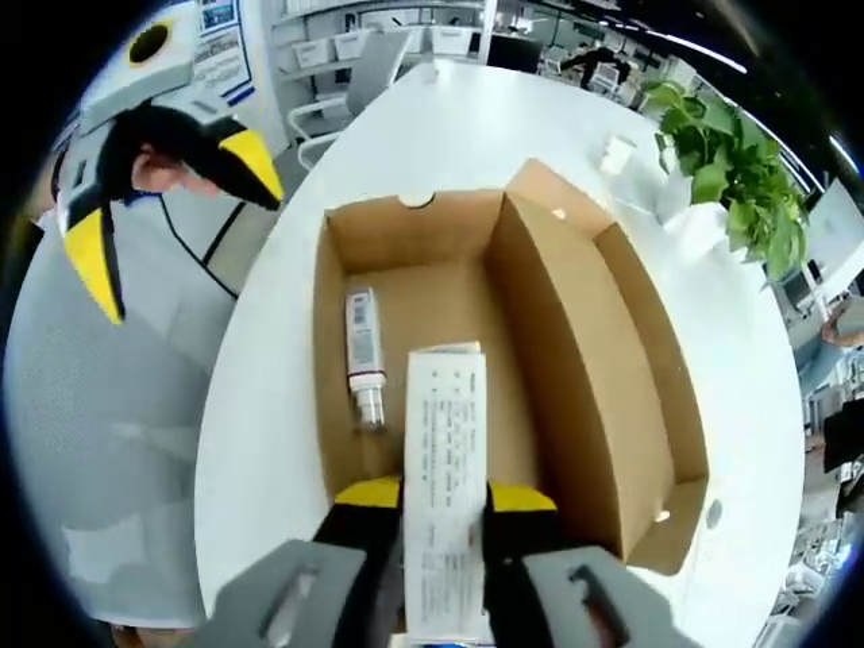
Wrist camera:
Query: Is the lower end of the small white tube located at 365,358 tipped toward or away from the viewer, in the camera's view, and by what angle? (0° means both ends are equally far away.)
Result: Toward by 20 degrees
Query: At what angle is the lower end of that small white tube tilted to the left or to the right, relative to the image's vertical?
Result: Right by 6 degrees
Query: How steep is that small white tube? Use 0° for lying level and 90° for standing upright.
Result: 3 degrees
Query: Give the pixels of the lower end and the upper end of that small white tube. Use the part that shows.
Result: 373,427 and 360,288
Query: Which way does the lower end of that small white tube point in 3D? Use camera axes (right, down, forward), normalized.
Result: (0.17, 0.90, -0.40)
